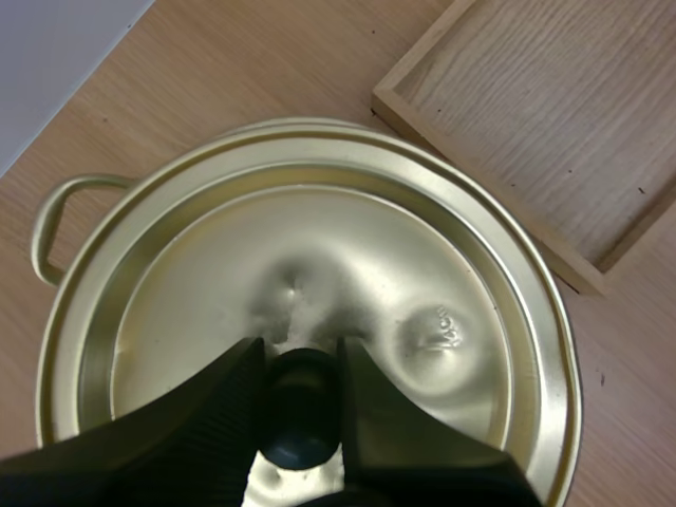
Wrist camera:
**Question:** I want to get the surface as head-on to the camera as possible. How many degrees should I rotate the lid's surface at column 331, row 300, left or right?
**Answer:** Turn it 4° right

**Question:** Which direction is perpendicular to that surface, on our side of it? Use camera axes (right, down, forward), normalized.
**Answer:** [-0.06, 0.02, -1.00]

